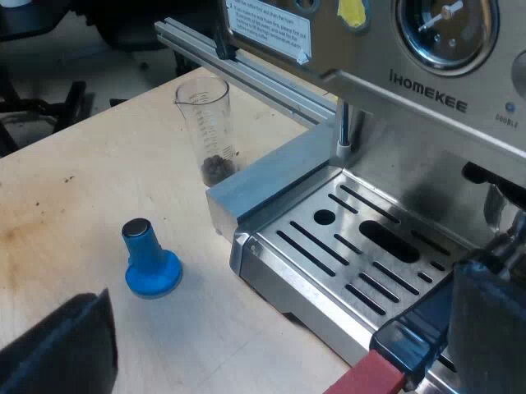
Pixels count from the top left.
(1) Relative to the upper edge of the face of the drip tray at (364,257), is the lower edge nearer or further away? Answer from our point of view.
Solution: nearer
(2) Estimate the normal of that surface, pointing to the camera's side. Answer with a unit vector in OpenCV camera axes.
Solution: (-0.08, -0.72, -0.69)
